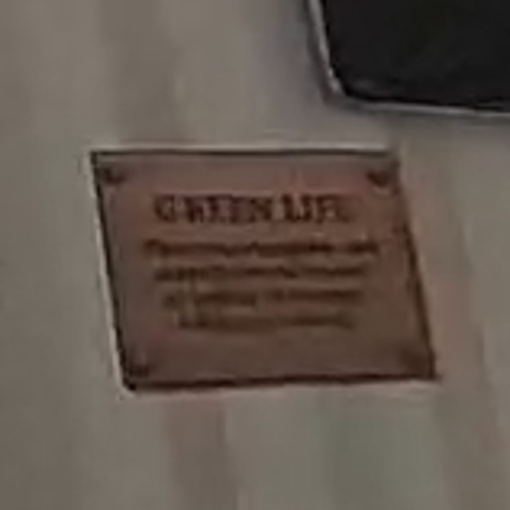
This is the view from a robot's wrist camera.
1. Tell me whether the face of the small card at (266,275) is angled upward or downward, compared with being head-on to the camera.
Up
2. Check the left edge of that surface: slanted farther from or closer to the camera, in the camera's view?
Closer
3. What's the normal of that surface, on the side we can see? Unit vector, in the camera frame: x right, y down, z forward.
(0.44, -0.36, -0.82)
